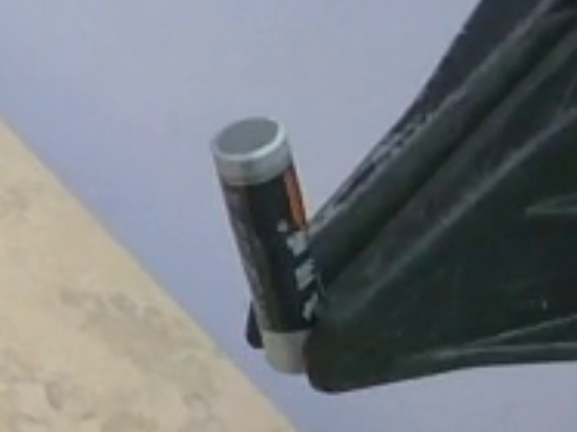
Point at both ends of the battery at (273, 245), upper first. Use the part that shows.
(246, 119) and (300, 371)

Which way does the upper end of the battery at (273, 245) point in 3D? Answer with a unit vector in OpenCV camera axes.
(-0.16, -0.77, -0.62)

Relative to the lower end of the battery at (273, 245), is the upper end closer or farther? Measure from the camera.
Closer.

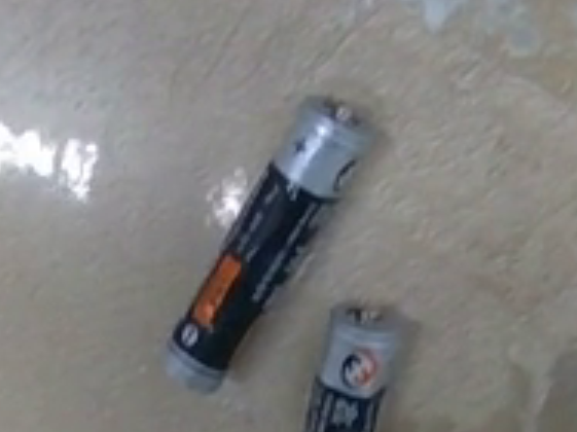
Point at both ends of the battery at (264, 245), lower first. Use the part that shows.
(179, 381) and (350, 106)

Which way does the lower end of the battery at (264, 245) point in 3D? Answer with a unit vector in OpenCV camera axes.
(-0.50, 0.80, 0.34)

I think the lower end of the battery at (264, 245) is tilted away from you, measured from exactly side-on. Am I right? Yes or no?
Yes.

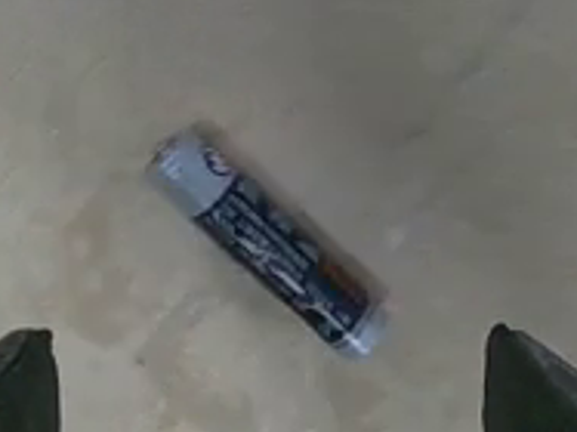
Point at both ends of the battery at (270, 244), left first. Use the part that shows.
(161, 147) and (378, 342)

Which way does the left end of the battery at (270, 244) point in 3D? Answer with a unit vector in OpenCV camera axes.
(-0.72, -0.65, -0.24)

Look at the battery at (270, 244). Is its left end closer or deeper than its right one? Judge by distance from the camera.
Closer.

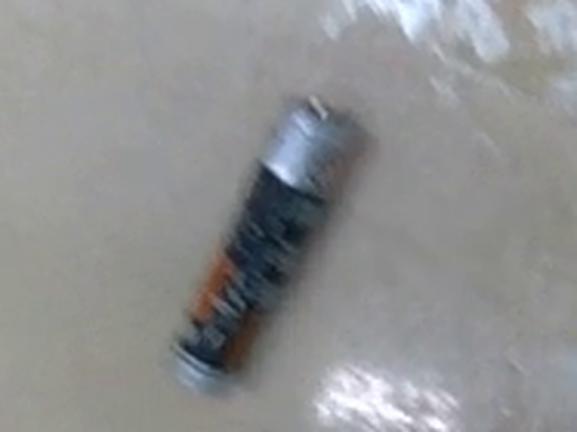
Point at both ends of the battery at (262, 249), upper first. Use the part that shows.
(333, 107) and (192, 388)

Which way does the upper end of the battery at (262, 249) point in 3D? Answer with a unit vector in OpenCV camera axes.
(0.45, -0.86, -0.23)

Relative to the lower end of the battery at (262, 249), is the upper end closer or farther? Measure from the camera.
Closer.

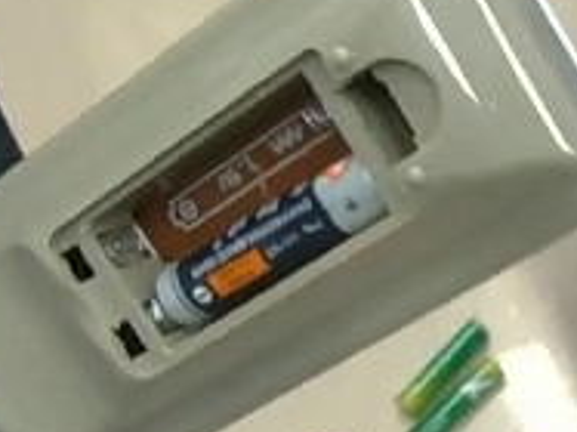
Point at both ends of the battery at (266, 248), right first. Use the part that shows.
(373, 179) and (154, 321)

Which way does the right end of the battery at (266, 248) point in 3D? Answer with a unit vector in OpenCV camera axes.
(0.65, -0.45, -0.61)

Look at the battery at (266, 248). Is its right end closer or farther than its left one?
Closer.

